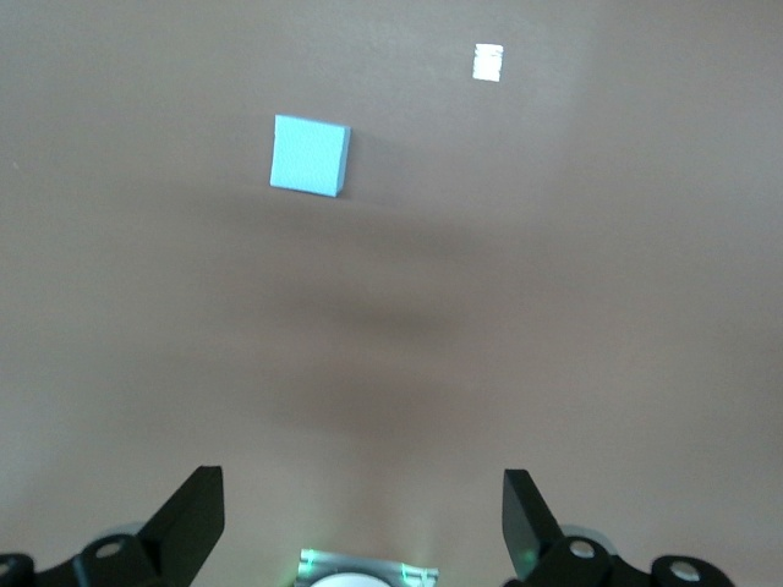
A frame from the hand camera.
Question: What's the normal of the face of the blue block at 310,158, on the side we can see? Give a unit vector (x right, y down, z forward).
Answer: [0.00, 0.35, -0.94]

